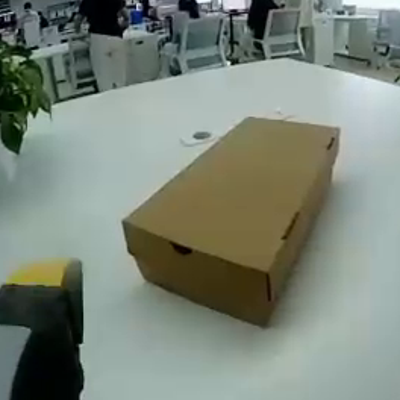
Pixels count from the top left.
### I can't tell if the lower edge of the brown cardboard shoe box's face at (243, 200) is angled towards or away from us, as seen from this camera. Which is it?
towards

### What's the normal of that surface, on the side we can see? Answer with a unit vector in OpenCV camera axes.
[-0.12, -0.80, -0.58]

